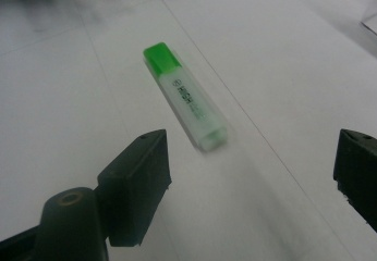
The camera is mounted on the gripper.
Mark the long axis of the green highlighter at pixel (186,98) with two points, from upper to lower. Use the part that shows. (150,46) and (219,145)
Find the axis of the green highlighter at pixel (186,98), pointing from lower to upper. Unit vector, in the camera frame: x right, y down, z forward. (-0.46, -0.72, 0.52)
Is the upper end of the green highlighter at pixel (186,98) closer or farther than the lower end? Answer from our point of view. farther
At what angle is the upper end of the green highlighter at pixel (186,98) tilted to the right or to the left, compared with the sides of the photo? left by 35°
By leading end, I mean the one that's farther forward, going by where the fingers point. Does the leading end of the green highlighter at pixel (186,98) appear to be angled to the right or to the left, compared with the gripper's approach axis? left
